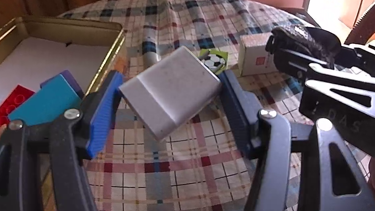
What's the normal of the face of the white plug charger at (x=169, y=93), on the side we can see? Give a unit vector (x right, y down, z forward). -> x=0.17, y=-0.29, z=-0.94
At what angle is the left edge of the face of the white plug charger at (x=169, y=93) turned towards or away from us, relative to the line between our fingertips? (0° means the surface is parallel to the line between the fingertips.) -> 5 deg towards us
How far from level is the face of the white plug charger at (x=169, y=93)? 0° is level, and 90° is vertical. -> 21 deg
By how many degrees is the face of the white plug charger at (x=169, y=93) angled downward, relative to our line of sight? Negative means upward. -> -20
